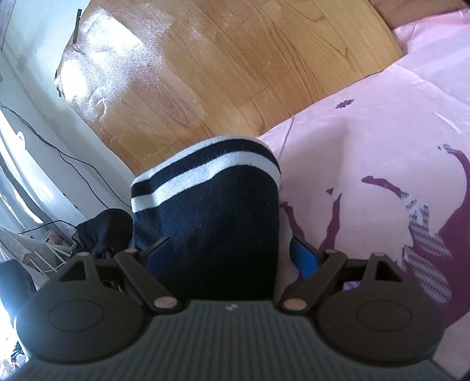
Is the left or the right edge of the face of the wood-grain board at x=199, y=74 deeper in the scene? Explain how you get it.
Normal (right, down, forward): [-0.23, 0.65, -0.73]
Result: The left edge
